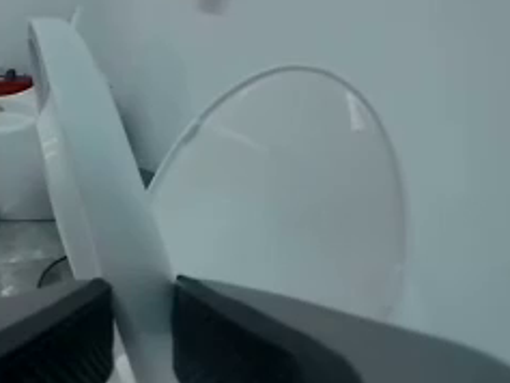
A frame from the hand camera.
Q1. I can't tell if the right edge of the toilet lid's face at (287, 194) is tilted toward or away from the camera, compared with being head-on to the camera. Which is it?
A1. Toward the camera.

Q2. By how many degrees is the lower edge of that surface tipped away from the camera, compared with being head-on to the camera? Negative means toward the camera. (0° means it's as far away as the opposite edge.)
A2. 0

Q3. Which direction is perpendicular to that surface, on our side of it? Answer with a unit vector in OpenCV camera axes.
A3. x=-0.67, y=-0.01, z=-0.74

